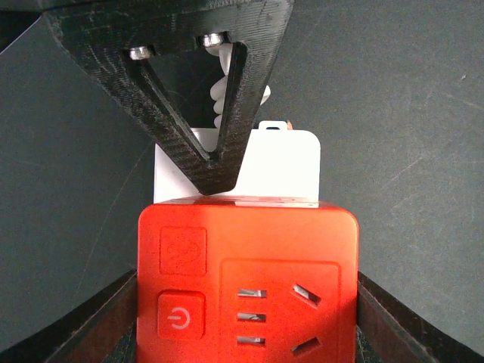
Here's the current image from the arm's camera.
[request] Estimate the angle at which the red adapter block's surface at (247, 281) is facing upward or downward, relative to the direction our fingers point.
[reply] upward by 27°
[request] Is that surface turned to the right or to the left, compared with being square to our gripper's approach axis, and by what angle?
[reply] to the left by 4°
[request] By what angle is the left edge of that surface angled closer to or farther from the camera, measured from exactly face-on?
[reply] farther from the camera by 4°
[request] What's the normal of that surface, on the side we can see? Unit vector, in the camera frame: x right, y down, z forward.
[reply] x=-0.08, y=-0.03, z=-1.00
